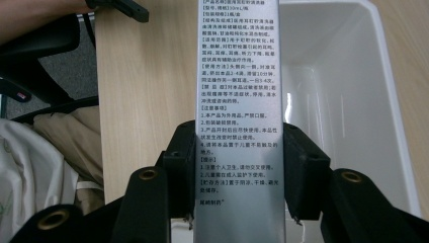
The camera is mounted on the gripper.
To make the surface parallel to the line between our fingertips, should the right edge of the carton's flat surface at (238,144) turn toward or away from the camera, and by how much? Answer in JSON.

{"turn": "toward", "degrees": 1}

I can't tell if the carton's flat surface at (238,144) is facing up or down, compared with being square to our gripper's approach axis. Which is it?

Up

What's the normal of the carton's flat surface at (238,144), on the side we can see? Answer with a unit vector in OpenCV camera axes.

x=0.02, y=-0.16, z=-0.99

